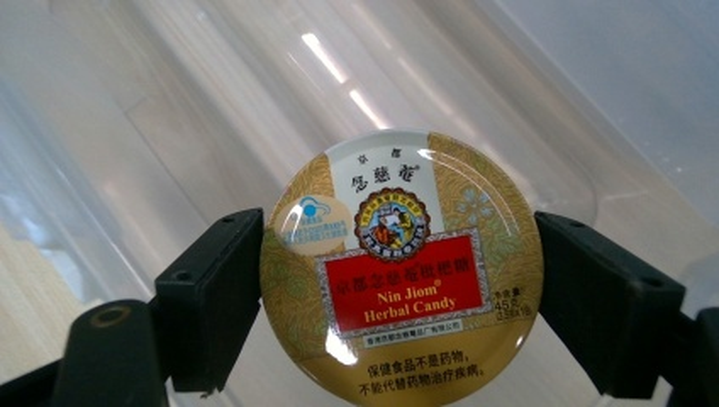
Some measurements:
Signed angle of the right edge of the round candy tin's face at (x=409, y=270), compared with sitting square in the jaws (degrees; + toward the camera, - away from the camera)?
2
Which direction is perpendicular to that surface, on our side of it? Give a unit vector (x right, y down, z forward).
x=-0.02, y=-0.04, z=-1.00
